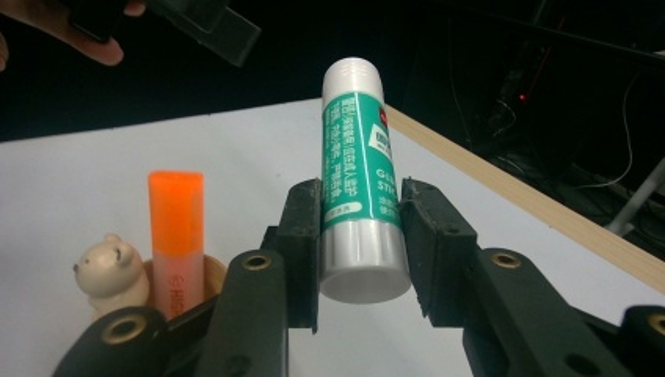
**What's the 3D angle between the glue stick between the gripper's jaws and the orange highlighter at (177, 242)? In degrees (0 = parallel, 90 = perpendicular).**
60 deg

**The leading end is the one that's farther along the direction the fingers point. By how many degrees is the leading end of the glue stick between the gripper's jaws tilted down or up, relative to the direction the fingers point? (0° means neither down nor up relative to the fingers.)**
up by 36 deg

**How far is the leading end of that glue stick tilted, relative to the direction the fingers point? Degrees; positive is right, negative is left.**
1

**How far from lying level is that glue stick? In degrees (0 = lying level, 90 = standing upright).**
18 deg

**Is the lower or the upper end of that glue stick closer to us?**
lower

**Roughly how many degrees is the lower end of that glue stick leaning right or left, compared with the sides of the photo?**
right by 2 deg

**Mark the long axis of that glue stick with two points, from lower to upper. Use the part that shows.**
(364, 302) and (354, 57)

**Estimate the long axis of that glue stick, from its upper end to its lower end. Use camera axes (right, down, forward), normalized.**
(-0.01, 0.81, -0.58)

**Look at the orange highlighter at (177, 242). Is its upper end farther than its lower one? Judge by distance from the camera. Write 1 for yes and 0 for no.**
0

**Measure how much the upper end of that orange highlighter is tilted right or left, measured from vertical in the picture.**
left by 3 deg

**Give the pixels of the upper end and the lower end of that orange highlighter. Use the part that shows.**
(174, 171) and (181, 317)

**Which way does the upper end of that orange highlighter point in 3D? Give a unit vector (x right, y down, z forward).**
(0.15, -0.90, -0.40)

